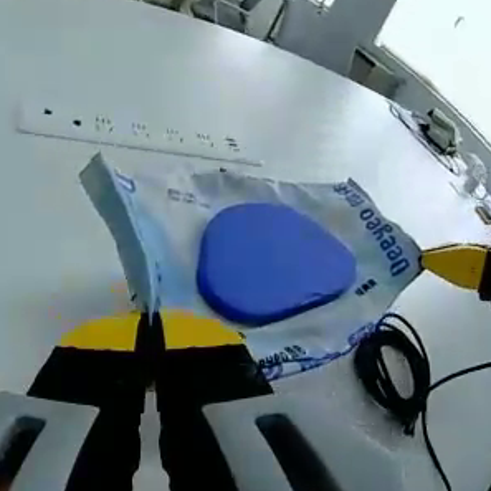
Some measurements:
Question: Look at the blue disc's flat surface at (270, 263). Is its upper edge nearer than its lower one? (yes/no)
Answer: no

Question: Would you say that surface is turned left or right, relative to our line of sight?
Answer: right

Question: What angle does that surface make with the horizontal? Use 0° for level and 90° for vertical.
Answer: 7°

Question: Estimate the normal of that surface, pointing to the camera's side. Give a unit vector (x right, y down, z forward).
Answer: (0.52, -0.47, -0.72)

